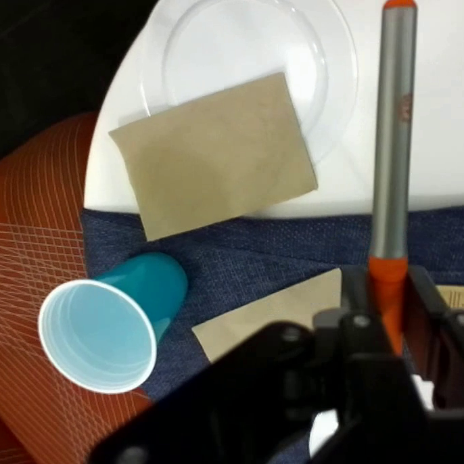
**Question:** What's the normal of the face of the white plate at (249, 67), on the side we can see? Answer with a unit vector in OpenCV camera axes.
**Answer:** [-0.28, 0.28, -0.92]

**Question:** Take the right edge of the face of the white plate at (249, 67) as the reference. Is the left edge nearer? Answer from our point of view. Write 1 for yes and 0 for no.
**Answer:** 0

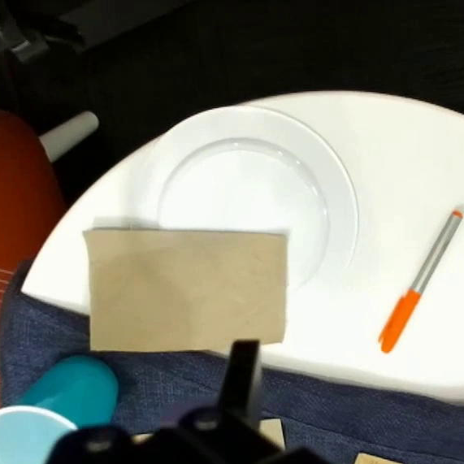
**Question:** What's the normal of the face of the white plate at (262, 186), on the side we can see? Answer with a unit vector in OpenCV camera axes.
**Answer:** [-0.10, 0.23, -0.97]

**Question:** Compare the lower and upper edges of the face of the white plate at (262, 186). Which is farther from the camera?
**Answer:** The lower edge

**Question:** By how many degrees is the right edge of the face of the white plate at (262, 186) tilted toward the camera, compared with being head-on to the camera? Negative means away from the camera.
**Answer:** 3

